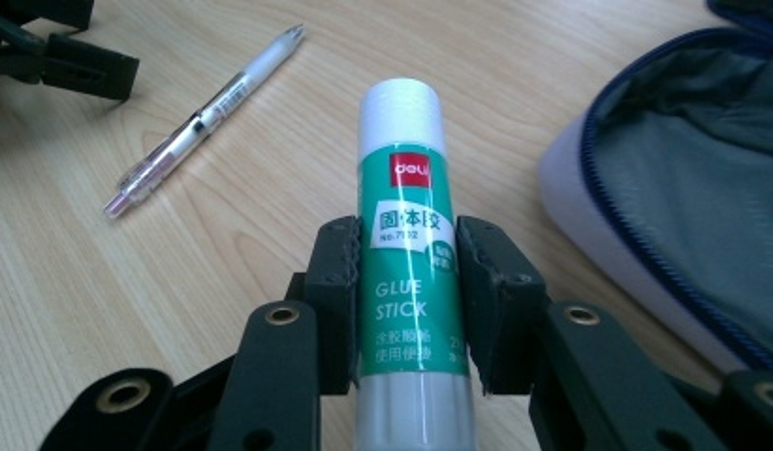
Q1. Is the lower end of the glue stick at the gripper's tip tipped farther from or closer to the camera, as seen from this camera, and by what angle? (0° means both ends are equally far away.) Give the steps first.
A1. Ends: lower (418,450); upper (397,79)
Axis, upper to lower (right, down, forward): (0.02, 0.87, -0.49)
Result: 30 degrees closer to the camera

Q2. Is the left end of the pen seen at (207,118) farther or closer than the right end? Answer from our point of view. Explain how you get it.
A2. Ends: left (105,215); right (304,27)
Axis, right to left (right, down, forward): (-0.47, 0.75, -0.47)
Result: closer

